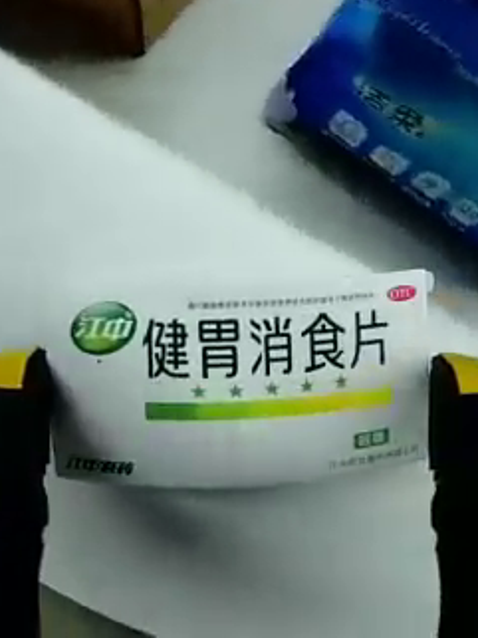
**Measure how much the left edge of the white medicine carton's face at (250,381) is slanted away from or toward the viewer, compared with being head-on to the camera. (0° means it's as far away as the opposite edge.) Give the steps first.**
Normal (right, down, forward): (0.00, -0.02, -1.00)
Result: 2° toward

